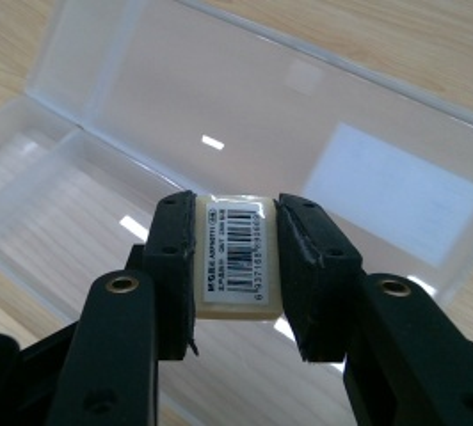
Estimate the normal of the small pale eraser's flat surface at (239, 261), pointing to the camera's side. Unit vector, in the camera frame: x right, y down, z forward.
x=0.16, y=-0.49, z=-0.86
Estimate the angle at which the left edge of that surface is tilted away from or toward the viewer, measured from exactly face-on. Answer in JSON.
{"direction": "toward", "degrees": 11}
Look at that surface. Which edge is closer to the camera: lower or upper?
the lower edge
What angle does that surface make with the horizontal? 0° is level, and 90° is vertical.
6 degrees
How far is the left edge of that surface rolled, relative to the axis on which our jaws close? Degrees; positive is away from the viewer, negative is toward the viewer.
-5
